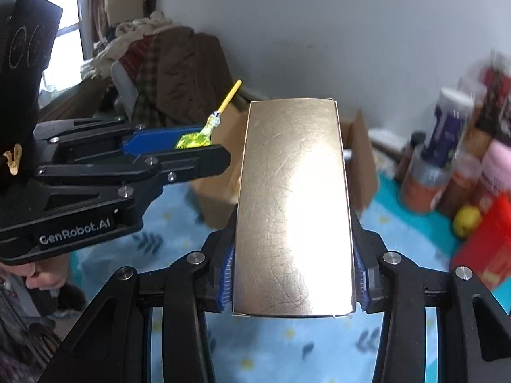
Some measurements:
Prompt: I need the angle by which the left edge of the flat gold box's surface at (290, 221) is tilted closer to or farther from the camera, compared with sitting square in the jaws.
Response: 4 degrees farther from the camera

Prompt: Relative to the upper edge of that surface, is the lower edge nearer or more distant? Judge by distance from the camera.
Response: nearer

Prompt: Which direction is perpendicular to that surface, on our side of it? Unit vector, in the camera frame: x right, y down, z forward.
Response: x=-0.20, y=-0.39, z=-0.90

